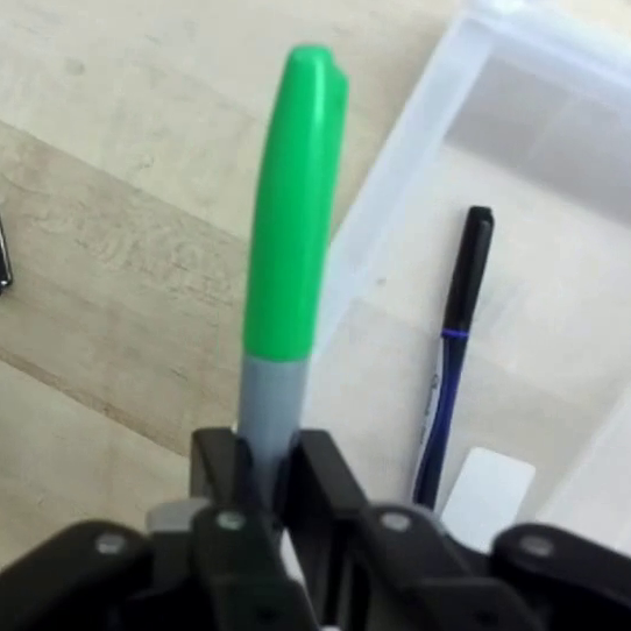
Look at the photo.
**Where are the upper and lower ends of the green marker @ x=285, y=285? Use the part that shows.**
x=314, y=46 and x=258, y=504

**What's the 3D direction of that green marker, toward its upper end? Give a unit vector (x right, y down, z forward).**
x=0.12, y=-0.96, z=-0.25

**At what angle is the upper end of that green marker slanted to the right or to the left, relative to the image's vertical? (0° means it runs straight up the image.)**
right by 7 degrees

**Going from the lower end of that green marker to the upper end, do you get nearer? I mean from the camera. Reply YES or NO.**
YES

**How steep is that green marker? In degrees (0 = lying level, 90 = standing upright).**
6 degrees

